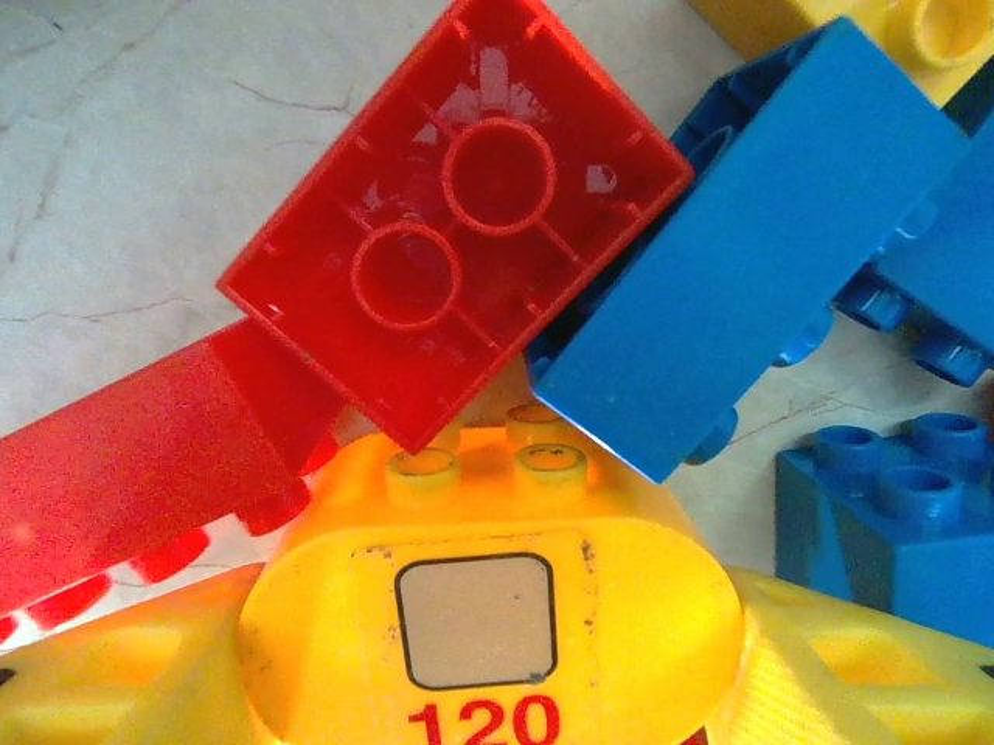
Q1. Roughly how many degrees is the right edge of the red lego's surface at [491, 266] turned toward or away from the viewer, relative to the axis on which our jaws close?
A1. 0°

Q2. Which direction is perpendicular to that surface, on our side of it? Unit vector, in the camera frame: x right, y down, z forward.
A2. x=0.02, y=0.25, z=-0.97

